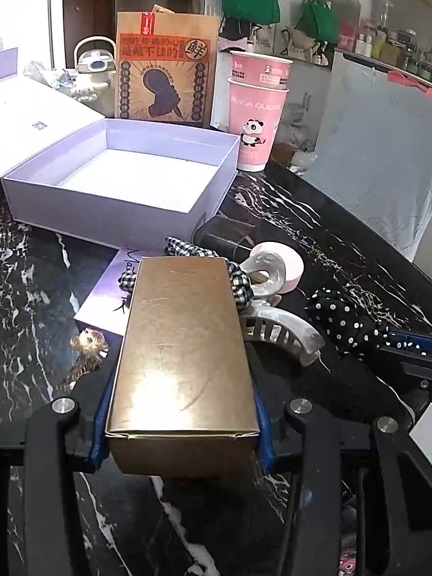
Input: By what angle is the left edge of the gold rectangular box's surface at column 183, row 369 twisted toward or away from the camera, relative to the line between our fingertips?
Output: 0°
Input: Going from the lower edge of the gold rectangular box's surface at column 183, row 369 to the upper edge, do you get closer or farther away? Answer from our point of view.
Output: farther away
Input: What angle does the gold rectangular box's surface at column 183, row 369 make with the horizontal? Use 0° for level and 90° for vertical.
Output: 12°
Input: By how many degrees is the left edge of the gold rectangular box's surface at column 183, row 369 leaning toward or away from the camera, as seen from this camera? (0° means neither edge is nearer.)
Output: 1° toward
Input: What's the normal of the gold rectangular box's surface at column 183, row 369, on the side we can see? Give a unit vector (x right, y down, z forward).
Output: x=0.08, y=-0.81, z=-0.58
